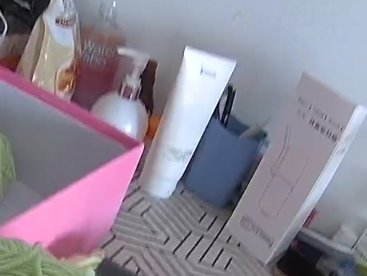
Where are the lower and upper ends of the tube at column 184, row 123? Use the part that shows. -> column 151, row 194 and column 215, row 51
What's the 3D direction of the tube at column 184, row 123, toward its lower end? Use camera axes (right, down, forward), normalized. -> [-0.41, 0.87, 0.29]
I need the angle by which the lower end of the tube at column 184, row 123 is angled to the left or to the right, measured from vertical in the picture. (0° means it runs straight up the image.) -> to the left by 24 deg
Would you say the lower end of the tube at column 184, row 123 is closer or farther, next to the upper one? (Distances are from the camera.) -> farther
